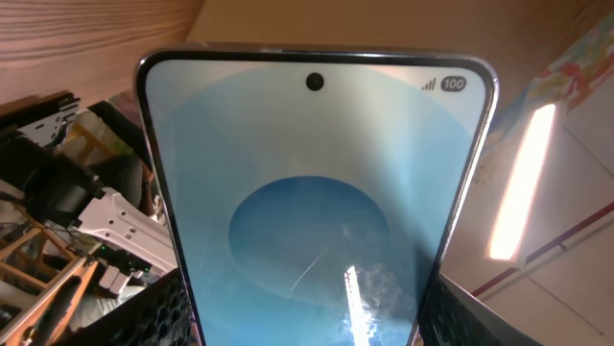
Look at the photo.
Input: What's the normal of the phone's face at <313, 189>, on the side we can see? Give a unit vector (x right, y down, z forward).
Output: [-0.03, 0.42, -0.91]
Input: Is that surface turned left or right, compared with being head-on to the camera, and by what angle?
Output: left by 1 degree
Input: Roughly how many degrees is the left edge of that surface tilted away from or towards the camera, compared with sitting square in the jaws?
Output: away by 1 degree
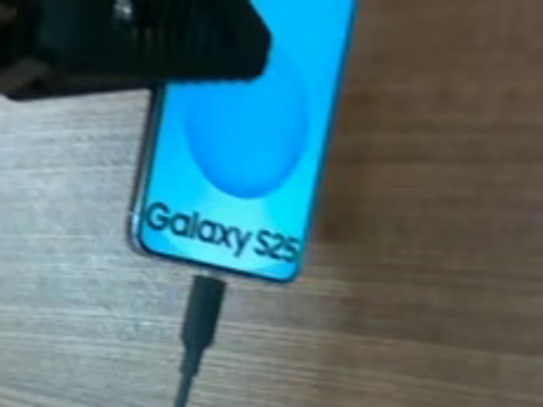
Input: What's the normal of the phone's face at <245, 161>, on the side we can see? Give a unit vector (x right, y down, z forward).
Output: [0.48, -0.02, -0.87]
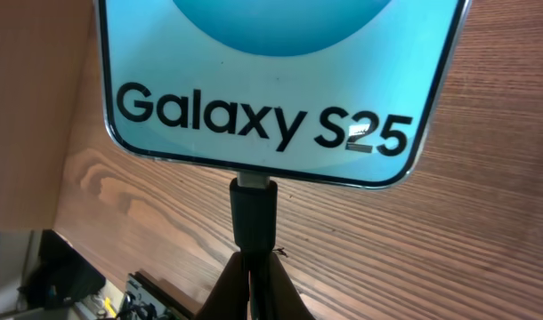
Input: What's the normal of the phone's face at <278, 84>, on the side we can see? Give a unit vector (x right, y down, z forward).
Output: [-0.07, 0.30, -0.95]
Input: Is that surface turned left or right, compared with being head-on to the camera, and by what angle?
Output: left by 3 degrees
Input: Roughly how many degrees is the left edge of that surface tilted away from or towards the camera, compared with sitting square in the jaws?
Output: away by 7 degrees
